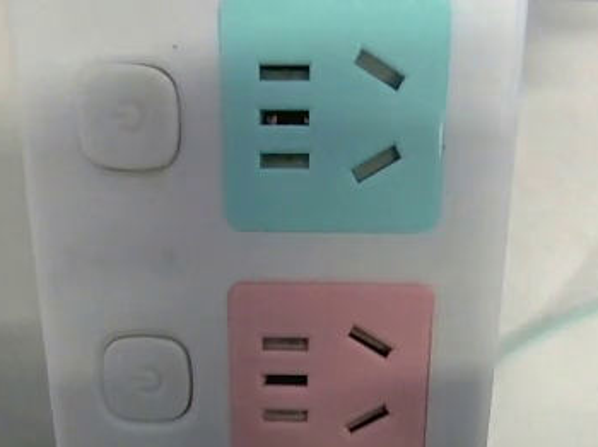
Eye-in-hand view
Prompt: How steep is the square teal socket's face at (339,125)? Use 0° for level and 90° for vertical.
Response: 31 deg

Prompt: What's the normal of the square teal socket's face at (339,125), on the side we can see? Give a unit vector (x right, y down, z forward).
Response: (-0.01, 0.02, -1.00)

